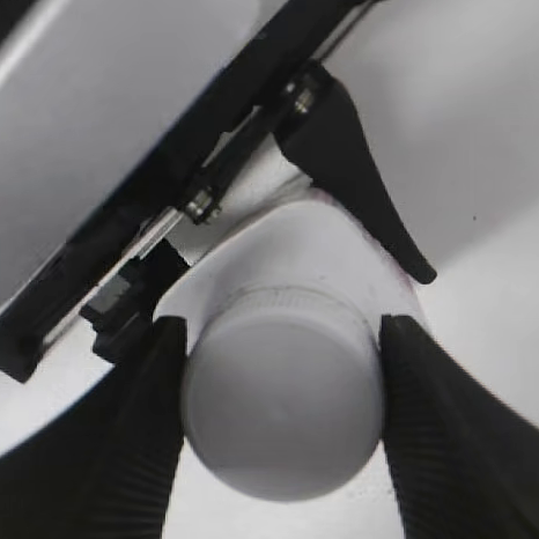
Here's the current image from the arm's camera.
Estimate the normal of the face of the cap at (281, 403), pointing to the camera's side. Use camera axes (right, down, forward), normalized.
[-0.16, 0.22, -0.96]
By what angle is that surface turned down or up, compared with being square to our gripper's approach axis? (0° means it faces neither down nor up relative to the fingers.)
15° up
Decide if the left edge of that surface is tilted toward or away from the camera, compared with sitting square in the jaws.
away
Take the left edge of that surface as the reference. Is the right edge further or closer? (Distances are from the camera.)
closer
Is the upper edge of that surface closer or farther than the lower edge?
closer
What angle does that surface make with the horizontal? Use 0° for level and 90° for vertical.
1°
